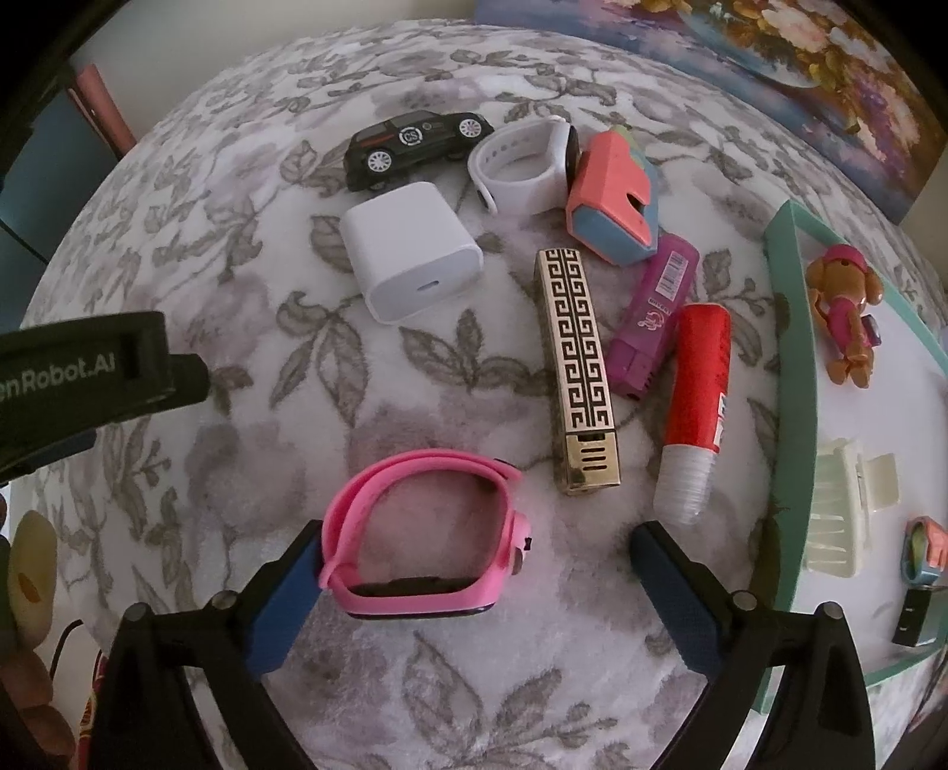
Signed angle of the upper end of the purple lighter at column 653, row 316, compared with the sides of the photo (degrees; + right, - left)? 24
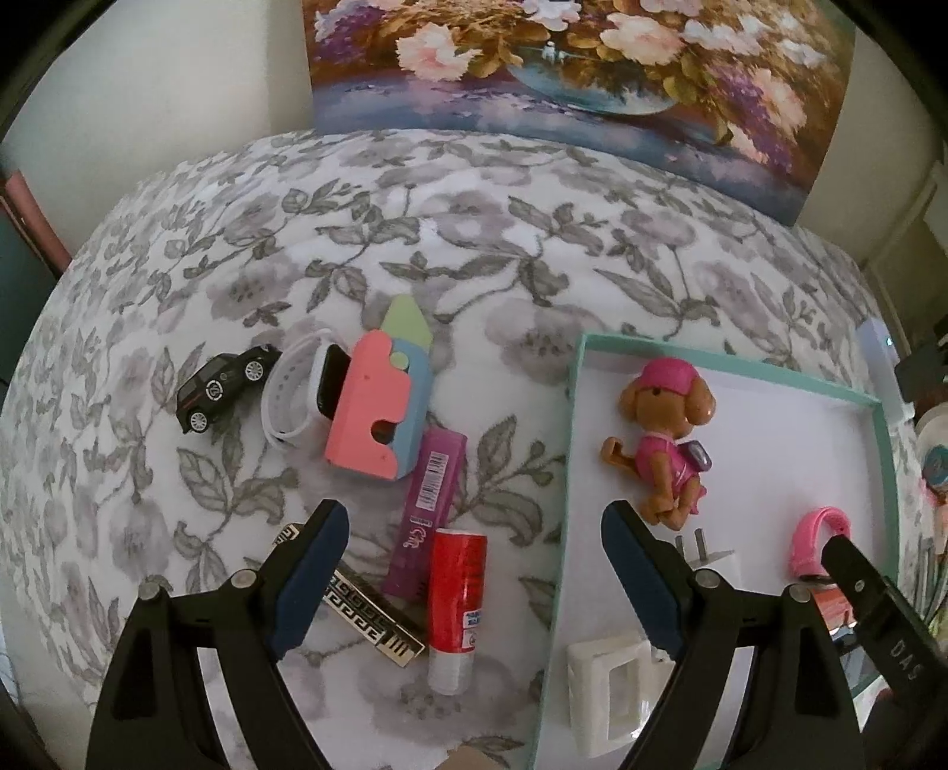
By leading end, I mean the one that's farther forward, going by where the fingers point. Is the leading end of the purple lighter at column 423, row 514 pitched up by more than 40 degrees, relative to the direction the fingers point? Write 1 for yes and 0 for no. 1
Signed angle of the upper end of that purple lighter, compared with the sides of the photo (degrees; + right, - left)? 17
